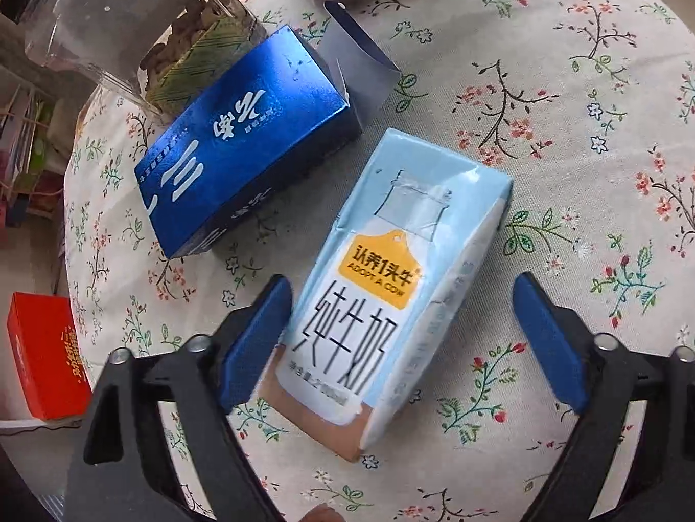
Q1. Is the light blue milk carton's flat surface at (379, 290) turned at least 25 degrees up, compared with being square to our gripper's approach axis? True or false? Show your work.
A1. Normal (right, down, forward): [-0.41, -0.12, -0.90]
Fingers: [0.15, -0.46, 0.88]
Result: true

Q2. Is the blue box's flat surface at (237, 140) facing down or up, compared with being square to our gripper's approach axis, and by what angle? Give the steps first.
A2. Normal (right, down, forward): [-0.25, 0.07, -0.97]
Fingers: [0.15, -0.46, 0.88]
Result: 23 degrees up

